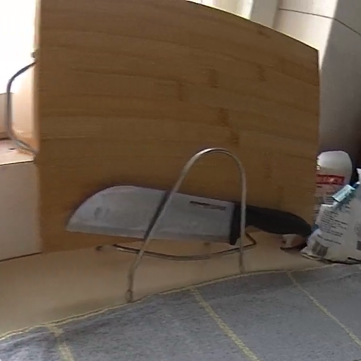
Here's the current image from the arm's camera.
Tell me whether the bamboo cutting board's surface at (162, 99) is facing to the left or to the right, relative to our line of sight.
to the right

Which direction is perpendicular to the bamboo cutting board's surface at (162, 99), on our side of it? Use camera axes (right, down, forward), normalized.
(0.58, 0.05, -0.81)

